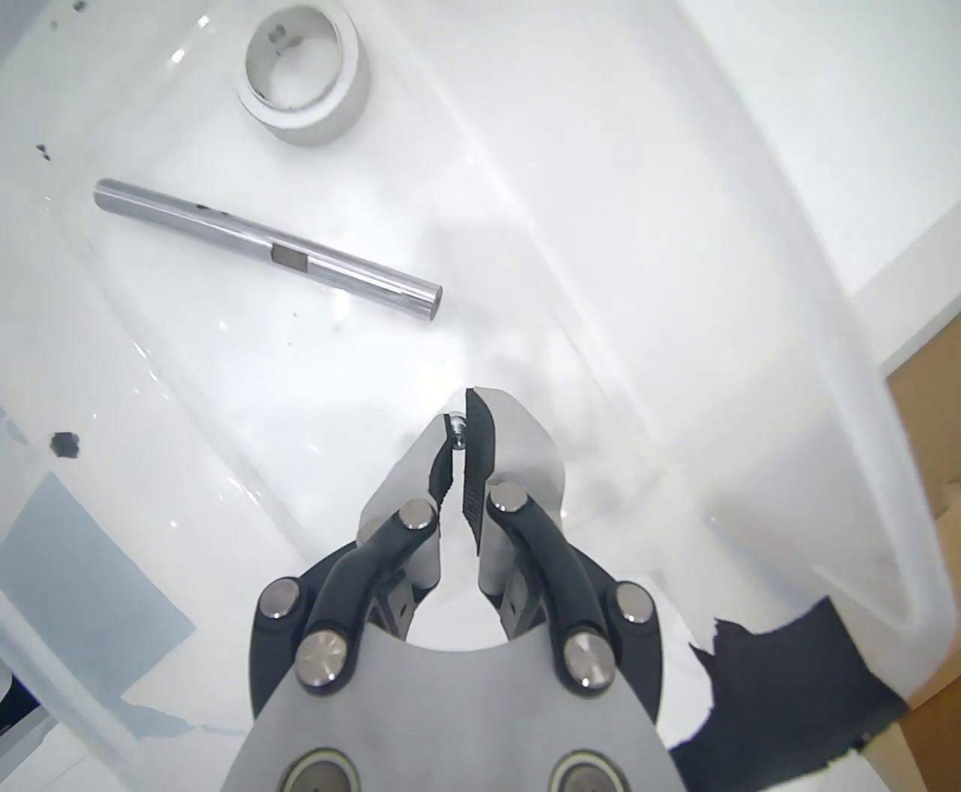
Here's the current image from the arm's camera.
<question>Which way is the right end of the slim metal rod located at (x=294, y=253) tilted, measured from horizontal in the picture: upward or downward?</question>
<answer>Downward.</answer>
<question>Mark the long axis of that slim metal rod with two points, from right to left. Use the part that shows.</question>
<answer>(x=439, y=305) and (x=95, y=187)</answer>
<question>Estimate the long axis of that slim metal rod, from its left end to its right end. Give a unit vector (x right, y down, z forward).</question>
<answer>[0.94, 0.34, 0.06]</answer>
